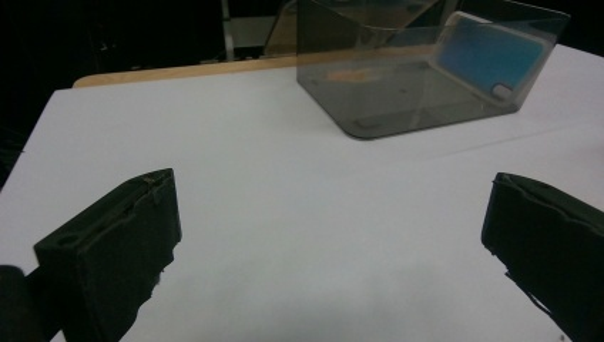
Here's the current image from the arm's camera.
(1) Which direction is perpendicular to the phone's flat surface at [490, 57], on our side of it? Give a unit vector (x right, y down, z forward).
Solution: [0.36, 0.60, -0.72]
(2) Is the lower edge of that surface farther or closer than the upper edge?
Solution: farther
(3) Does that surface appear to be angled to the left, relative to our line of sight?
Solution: no
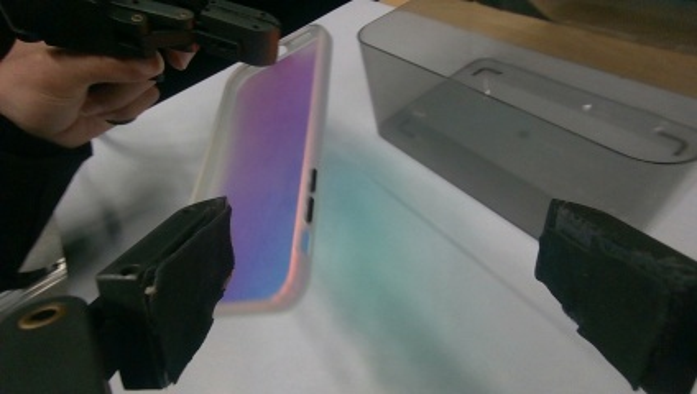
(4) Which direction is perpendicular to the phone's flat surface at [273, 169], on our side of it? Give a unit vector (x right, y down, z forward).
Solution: [-0.56, -0.44, -0.70]
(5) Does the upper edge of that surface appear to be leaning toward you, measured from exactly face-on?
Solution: no
